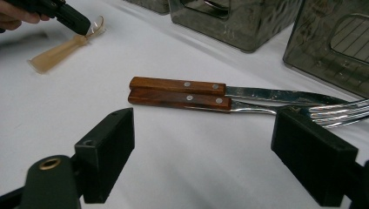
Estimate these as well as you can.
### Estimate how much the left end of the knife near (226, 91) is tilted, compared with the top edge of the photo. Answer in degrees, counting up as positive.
5

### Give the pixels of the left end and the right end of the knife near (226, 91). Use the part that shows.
(130, 82) and (346, 102)

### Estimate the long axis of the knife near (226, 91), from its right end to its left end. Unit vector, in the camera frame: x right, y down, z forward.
[-0.98, -0.11, 0.17]

